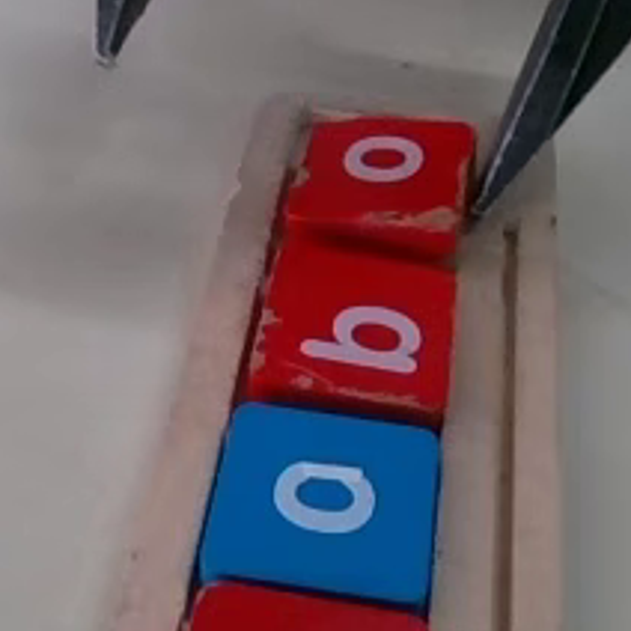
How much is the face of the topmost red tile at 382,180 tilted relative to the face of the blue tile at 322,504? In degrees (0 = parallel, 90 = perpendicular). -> 8 degrees
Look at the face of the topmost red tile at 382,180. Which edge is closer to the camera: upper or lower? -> lower
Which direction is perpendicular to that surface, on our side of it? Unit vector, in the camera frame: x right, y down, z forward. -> [-0.02, -0.64, -0.77]
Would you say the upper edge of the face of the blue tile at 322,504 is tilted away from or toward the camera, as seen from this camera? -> away
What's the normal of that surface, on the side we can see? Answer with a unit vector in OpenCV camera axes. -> [0.06, -0.71, -0.70]
